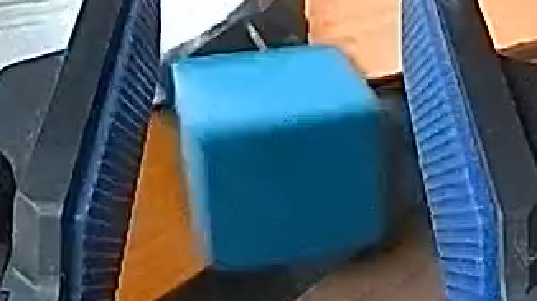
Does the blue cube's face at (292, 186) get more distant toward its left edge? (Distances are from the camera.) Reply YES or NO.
NO

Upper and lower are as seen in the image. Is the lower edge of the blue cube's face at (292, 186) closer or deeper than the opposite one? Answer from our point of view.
deeper

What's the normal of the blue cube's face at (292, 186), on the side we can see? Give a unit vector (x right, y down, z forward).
(0.16, 0.63, -0.76)

